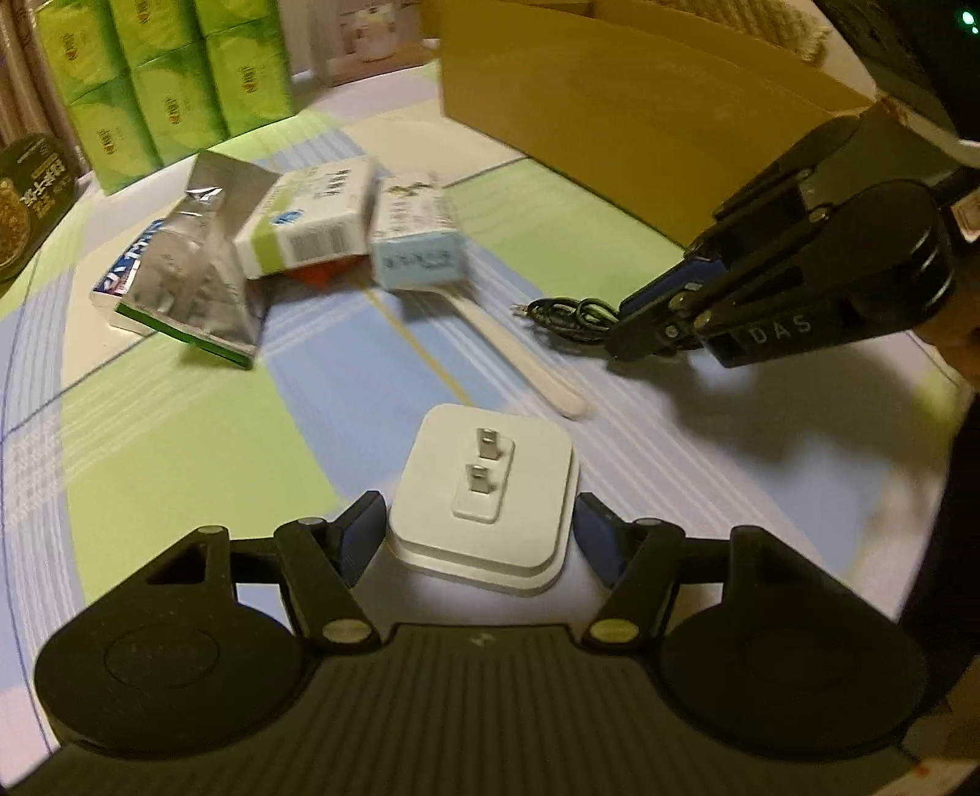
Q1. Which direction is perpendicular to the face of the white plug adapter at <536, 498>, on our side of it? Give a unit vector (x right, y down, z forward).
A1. x=0.01, y=-0.54, z=-0.84

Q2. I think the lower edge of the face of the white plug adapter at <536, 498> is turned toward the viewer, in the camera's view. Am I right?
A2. Yes.

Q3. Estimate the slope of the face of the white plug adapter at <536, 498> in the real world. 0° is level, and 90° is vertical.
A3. 1°.

